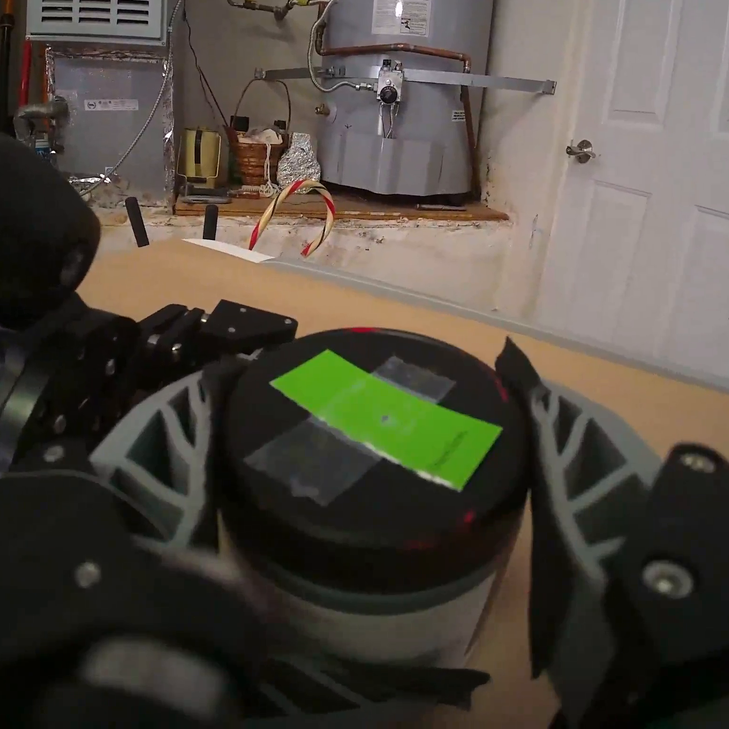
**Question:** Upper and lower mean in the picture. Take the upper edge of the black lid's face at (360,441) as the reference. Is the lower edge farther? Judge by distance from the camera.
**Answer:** no

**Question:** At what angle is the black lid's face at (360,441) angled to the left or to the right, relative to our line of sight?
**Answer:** right by 1°

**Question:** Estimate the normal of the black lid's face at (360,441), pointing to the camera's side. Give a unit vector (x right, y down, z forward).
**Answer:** x=0.02, y=-0.75, z=-0.66

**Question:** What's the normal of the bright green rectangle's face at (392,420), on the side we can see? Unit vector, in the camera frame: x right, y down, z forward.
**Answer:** x=0.01, y=-0.76, z=-0.65

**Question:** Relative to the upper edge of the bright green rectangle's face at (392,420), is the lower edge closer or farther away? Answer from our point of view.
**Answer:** closer

